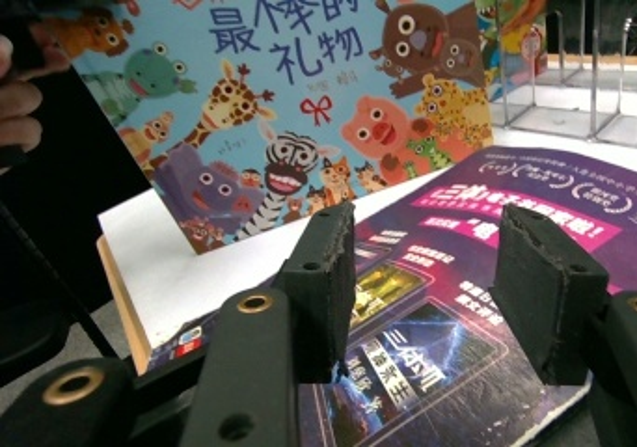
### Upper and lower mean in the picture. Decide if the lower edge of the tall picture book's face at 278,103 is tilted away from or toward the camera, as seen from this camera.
away

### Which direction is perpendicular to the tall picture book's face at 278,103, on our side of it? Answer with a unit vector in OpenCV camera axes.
x=0.08, y=0.47, z=-0.88

